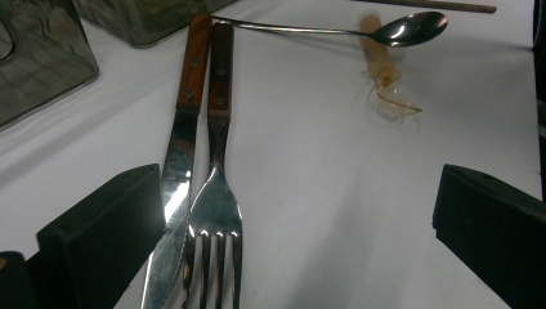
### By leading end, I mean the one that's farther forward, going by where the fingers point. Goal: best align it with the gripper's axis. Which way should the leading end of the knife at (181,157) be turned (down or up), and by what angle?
Turn it 40° down.

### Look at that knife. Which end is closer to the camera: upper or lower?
The lower end.

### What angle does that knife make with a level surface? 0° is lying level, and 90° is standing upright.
4°.

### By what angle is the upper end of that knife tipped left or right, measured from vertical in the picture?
8° right.

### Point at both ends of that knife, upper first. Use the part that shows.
(201,12) and (161,308)

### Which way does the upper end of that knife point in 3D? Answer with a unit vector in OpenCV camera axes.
x=-0.06, y=-0.84, z=0.54

